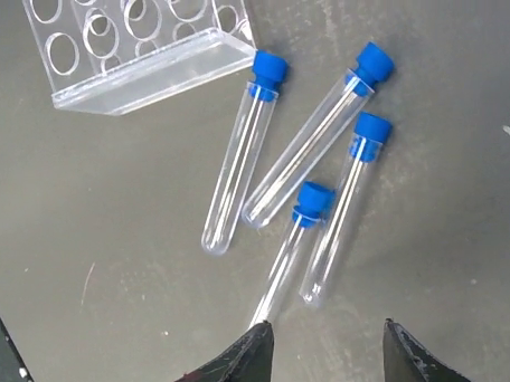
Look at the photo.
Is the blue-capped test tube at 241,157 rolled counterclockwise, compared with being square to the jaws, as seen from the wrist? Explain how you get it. Ends: upper 273,54; lower 212,254
Axis, lower to upper (right, down, forward): [0.31, -0.90, -0.30]
Fingers: [0.13, -0.64, 0.76]
Result: no
